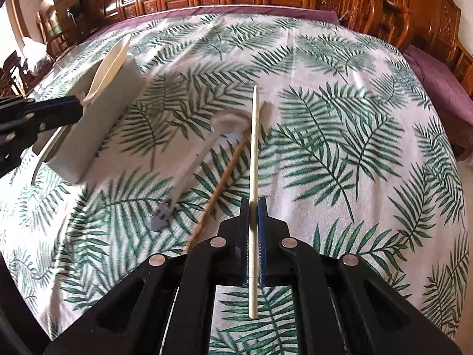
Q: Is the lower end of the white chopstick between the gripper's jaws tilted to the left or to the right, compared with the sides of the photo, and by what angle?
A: to the left by 1 deg
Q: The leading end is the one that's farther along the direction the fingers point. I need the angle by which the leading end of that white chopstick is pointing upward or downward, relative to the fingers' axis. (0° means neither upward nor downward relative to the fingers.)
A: upward by 43 deg
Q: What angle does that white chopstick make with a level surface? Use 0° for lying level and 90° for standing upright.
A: 0 deg
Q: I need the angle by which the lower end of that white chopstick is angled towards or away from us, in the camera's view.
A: towards us by 27 deg
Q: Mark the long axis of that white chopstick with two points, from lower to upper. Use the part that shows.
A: x=252, y=317 and x=255, y=85
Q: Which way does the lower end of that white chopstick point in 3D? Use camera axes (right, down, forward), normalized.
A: [-0.05, 0.90, -0.43]
